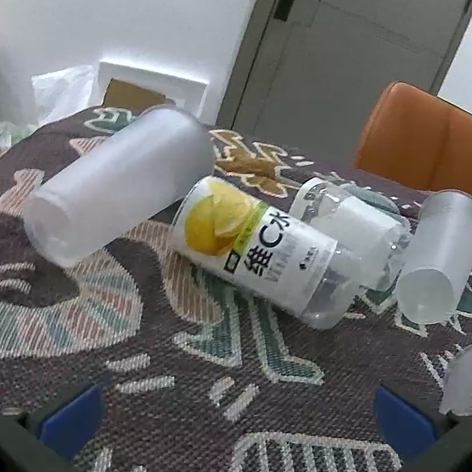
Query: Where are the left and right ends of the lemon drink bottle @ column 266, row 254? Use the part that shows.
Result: column 180, row 205 and column 351, row 303
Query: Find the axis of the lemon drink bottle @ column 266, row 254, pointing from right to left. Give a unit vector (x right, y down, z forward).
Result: x=-0.87, y=-0.49, z=0.08
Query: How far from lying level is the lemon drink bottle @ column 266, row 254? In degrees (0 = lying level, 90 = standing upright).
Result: 6 degrees
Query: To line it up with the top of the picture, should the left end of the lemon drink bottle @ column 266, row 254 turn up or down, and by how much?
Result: turn it down by 30 degrees
